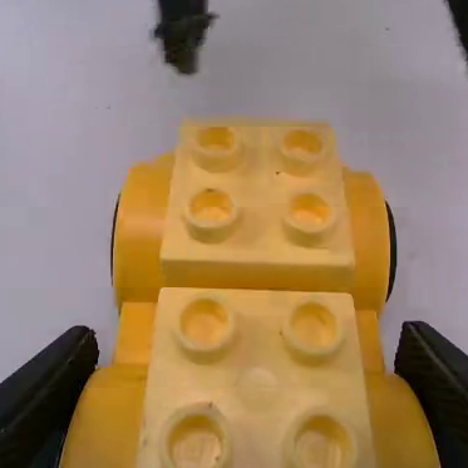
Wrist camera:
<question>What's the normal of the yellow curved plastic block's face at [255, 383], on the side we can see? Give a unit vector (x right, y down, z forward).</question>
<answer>x=0.04, y=-0.56, z=-0.83</answer>
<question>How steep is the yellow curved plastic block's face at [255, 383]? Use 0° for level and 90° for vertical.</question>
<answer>1 deg</answer>
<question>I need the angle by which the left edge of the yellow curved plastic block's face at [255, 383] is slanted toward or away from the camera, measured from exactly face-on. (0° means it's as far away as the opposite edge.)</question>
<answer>toward by 5 deg</answer>
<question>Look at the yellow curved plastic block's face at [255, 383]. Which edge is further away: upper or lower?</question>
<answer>upper</answer>
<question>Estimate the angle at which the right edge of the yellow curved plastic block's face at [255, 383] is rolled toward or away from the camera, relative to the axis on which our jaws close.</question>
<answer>away by 5 deg</answer>
